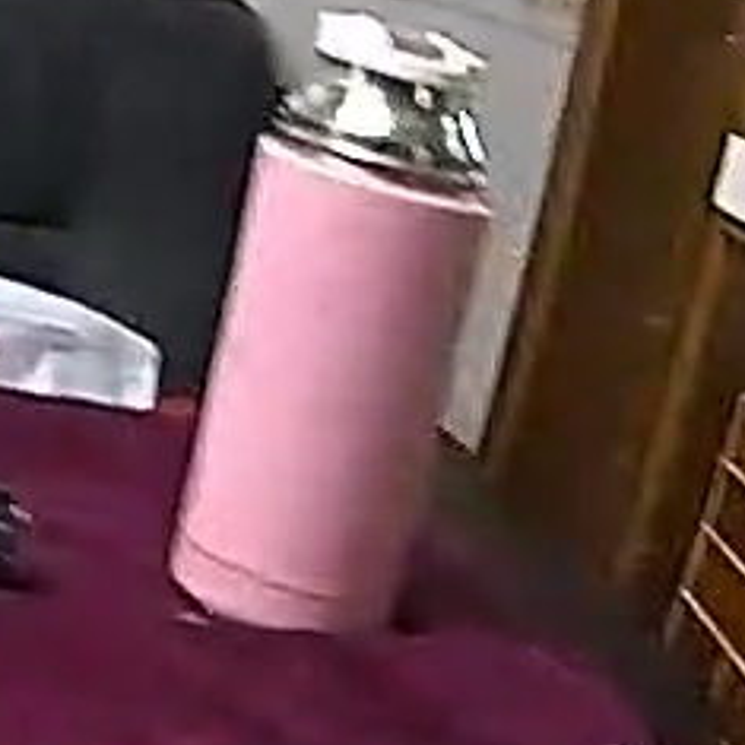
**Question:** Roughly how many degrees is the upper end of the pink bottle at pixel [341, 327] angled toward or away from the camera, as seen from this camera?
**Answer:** 10 degrees toward the camera.

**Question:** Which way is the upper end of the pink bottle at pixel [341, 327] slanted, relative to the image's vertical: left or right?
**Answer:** Right.

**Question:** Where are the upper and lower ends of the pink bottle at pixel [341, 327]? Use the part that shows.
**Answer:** [397, 24] and [272, 630]

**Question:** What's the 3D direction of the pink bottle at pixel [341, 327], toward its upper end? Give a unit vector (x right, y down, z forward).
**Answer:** [0.24, -0.95, -0.18]

